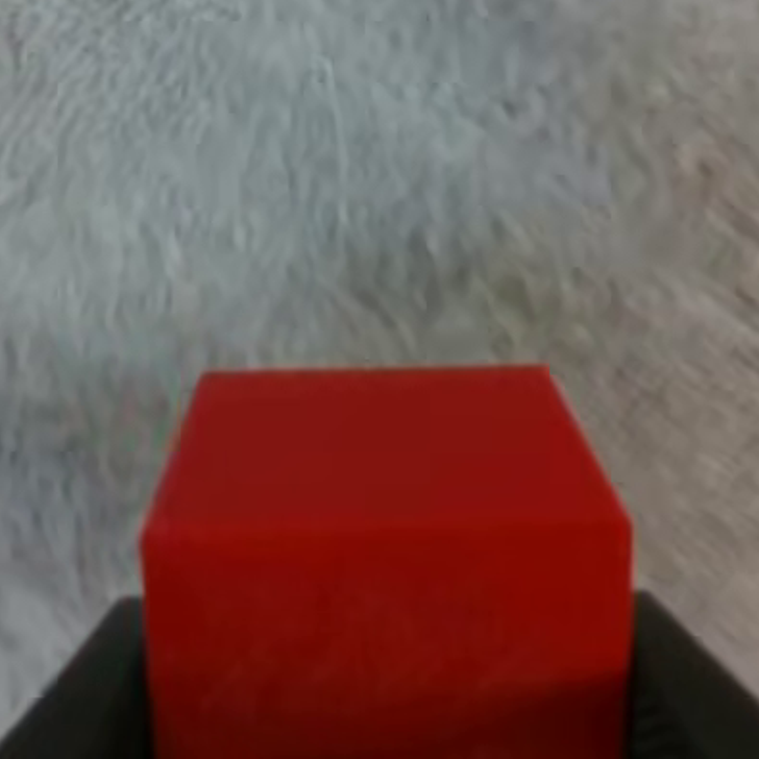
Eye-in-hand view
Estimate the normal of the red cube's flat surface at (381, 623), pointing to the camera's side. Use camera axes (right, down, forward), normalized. (0.06, 0.25, -0.97)
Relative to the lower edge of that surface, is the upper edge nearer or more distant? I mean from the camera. nearer
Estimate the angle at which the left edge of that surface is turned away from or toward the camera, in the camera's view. toward by 4°
